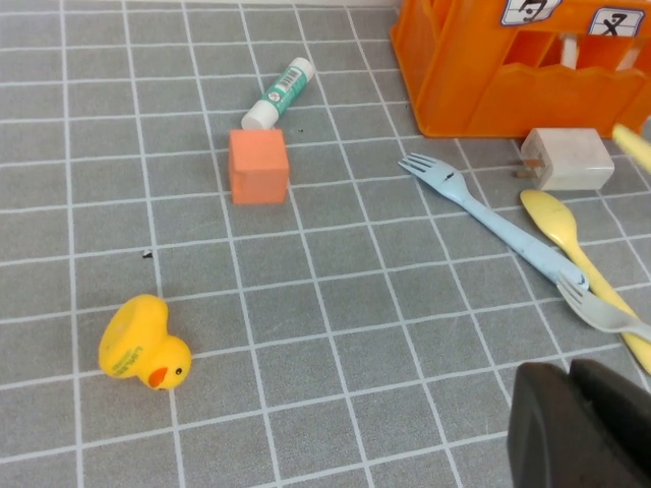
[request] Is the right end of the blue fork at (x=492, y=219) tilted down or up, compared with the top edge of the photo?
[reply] down
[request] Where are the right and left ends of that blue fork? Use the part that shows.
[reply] (x=583, y=292) and (x=407, y=151)
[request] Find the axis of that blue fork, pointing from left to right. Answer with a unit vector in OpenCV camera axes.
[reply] [0.70, 0.65, -0.30]
